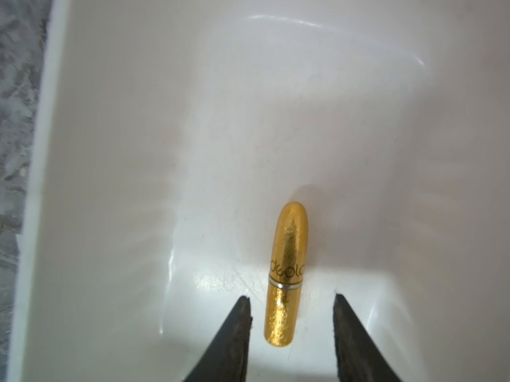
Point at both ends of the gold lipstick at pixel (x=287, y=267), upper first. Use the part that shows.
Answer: (x=294, y=201) and (x=278, y=346)
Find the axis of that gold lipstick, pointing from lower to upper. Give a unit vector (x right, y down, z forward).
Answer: x=0.10, y=-0.99, z=-0.08
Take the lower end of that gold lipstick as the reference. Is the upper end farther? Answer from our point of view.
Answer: no
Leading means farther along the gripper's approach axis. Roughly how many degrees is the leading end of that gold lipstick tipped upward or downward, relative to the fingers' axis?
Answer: upward by 65 deg
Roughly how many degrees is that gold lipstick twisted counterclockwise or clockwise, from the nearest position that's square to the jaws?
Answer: clockwise by 7 deg
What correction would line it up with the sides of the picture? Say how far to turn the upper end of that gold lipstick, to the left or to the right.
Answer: turn it to the left by 6 deg
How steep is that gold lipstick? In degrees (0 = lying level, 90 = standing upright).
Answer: 4 deg
